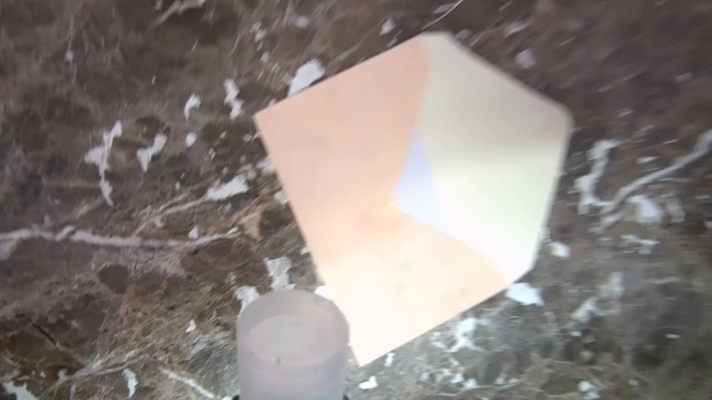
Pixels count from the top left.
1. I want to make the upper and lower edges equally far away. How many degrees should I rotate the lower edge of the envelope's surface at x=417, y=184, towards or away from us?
Turn it 7° away from us.
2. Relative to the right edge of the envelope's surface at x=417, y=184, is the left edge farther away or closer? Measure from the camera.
Closer.
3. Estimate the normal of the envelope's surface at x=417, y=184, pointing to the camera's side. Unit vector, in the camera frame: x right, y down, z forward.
x=0.31, y=-0.07, z=-0.95
